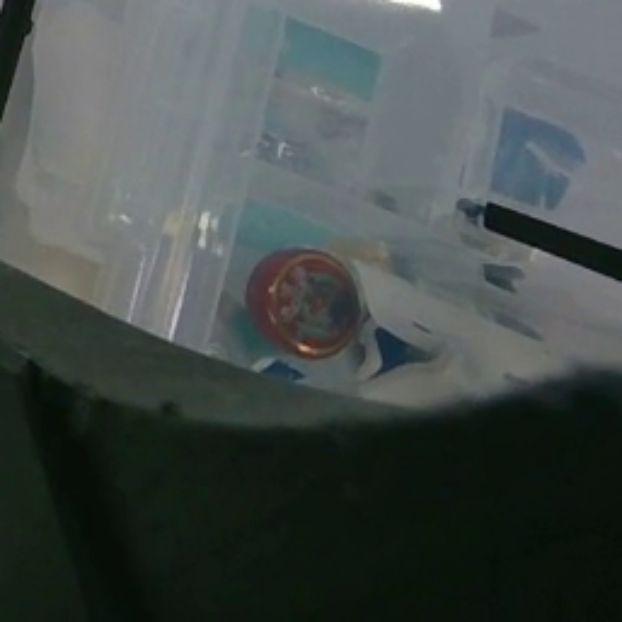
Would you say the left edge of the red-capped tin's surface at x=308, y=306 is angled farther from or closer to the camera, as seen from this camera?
closer to the camera
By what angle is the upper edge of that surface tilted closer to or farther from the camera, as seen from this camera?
closer to the camera by 6°
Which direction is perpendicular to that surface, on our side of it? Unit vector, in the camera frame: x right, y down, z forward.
(0.42, 0.10, -0.90)
